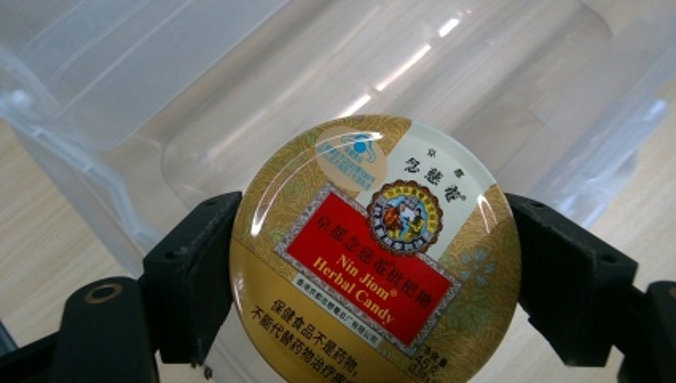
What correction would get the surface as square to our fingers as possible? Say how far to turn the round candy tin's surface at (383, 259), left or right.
turn it 1 degree right
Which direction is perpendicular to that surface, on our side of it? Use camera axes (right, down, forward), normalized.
[-0.01, -0.08, -1.00]
